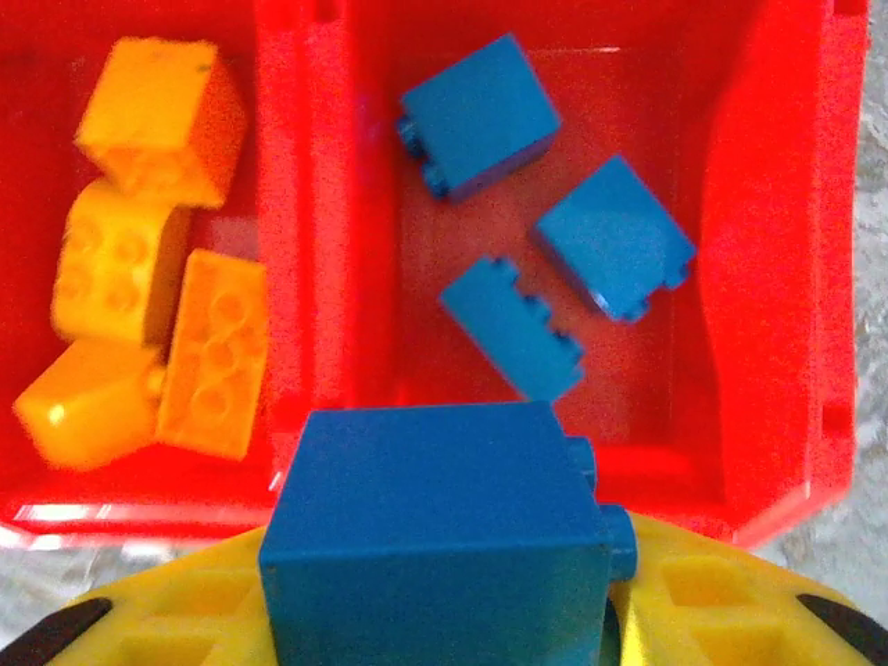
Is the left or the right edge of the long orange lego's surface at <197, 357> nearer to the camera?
The right edge.
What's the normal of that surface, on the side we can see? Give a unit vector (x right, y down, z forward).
(-0.08, 0.08, -0.99)
